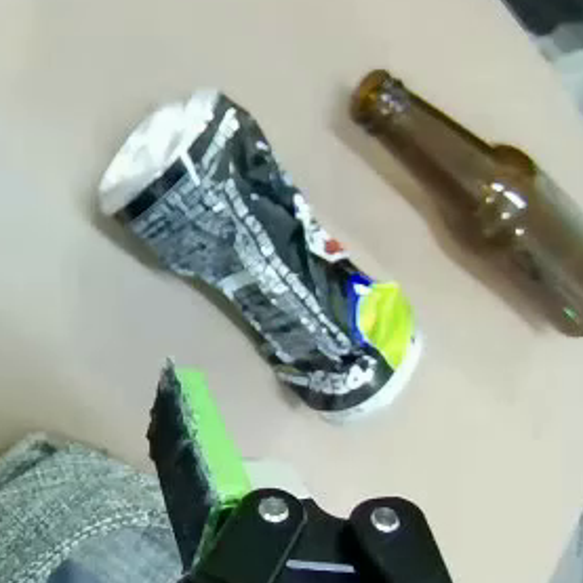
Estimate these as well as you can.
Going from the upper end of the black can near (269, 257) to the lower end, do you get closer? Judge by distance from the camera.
no
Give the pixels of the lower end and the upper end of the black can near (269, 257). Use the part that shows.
(391, 400) and (140, 120)
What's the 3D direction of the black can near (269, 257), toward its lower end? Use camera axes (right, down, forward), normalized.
(0.58, 0.63, 0.51)
